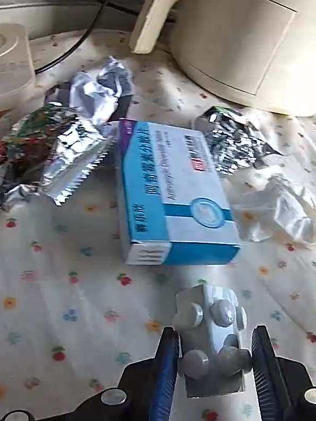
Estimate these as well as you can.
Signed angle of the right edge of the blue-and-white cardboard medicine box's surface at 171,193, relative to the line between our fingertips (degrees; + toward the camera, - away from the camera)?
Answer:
-23
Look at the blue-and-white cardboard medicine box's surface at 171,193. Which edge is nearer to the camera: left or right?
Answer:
The left edge.
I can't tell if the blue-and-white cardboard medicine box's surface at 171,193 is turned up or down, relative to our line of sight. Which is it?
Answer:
Up.
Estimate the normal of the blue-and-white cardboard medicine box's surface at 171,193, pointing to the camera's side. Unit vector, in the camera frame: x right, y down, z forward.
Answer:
x=0.28, y=-0.63, z=-0.73
